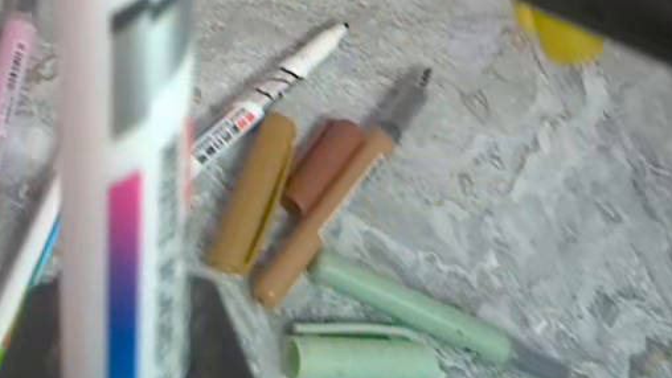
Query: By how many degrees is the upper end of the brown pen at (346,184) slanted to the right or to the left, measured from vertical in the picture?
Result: Right by 37 deg
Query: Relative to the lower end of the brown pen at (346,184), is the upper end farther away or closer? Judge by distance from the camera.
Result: Farther away
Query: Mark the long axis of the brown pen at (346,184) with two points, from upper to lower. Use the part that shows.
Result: (430,70) and (258,302)
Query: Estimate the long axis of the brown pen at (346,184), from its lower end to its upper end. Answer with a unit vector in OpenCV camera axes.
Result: x=0.54, y=-0.64, z=0.54
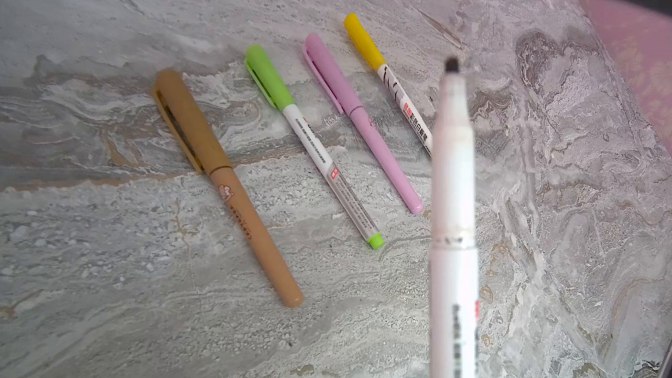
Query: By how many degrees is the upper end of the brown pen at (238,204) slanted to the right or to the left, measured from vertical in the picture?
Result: Left by 31 deg
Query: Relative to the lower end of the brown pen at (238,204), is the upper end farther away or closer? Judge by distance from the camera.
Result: Farther away
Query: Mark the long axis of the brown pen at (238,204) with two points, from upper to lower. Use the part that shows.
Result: (157,71) and (299,304)
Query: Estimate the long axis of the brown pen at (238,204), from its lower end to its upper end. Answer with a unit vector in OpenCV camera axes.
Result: x=-0.48, y=-0.81, z=0.33
